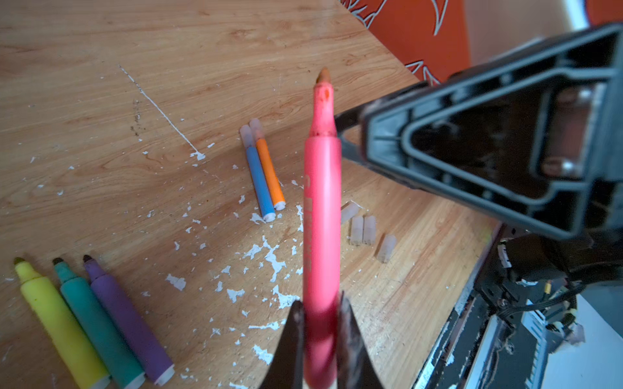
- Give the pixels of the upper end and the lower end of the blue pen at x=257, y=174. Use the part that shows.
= x=243, y=125 and x=271, y=221
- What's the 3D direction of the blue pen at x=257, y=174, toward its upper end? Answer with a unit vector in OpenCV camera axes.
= [-0.35, -0.86, 0.36]
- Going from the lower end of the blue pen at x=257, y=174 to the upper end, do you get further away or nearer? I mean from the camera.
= further away
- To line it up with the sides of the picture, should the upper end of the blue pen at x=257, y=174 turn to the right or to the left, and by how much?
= turn it 16 degrees right
